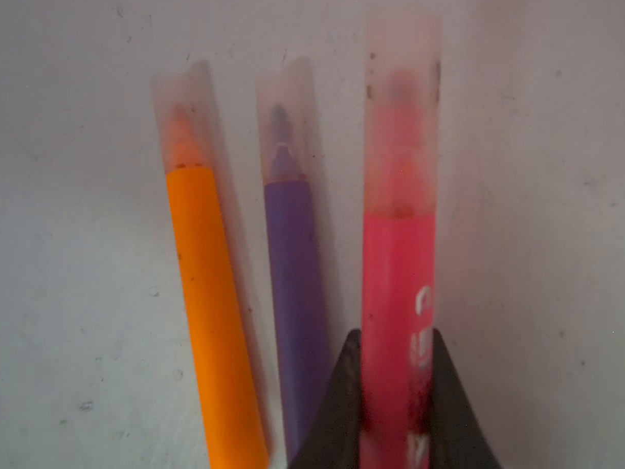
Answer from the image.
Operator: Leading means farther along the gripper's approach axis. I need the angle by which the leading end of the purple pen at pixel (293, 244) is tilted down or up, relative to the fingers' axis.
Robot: Up by 51 degrees
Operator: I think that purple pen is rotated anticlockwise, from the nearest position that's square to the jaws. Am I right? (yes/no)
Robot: Yes
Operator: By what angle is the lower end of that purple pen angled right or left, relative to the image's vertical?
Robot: Right by 6 degrees
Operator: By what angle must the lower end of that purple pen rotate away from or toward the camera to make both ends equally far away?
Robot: Turn it away from the camera by 2 degrees
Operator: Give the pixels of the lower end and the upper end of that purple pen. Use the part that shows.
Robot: (314, 452) and (275, 72)
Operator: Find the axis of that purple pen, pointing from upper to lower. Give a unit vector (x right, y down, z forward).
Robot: x=0.14, y=0.99, z=-0.04
